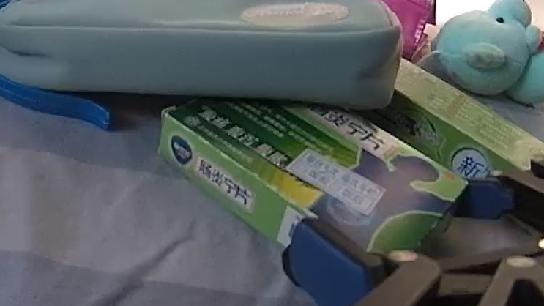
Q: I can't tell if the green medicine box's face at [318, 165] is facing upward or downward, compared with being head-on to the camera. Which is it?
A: upward
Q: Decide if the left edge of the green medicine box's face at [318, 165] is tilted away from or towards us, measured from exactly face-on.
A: towards us
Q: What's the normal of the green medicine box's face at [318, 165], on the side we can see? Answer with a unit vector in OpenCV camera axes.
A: x=0.12, y=-0.74, z=-0.66
